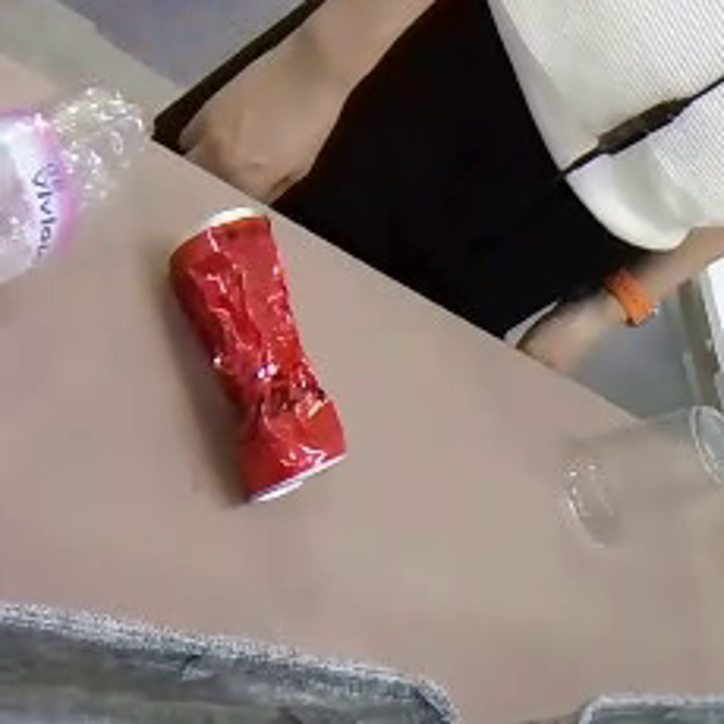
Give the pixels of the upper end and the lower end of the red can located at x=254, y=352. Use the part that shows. x=205, y=222 and x=309, y=480
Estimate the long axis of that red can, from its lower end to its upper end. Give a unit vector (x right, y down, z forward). [-0.42, -0.89, 0.20]
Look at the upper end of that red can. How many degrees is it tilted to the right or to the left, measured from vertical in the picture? left by 22°
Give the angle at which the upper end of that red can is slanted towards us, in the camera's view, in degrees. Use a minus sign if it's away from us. -14
